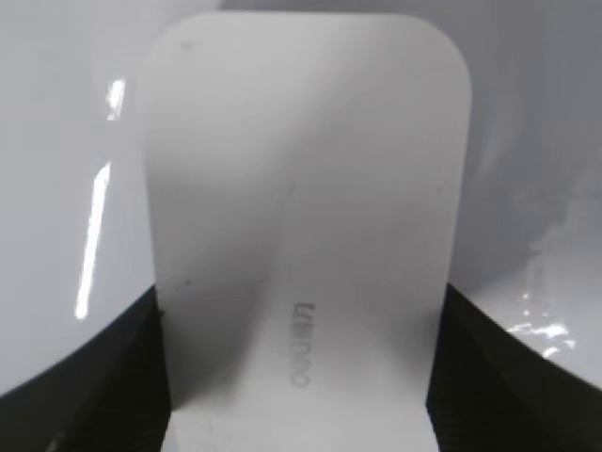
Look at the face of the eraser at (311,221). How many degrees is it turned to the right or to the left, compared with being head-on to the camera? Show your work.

Normal (right, down, forward): x=0.01, y=0.33, z=-0.94
Result: Right by 2 degrees.

